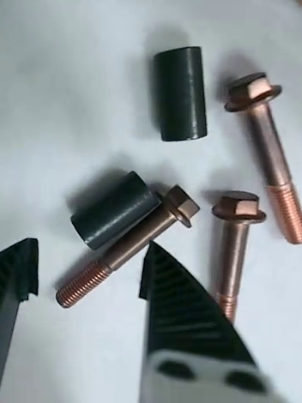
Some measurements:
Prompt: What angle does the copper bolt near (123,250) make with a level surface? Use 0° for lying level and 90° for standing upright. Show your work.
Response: Ends: left (59,304); right (188,195)
Axis, right to left (right, down, forward): (-0.75, 0.66, 0.01)
Up: (0.20, 0.22, -0.95)
Result: 1 degree

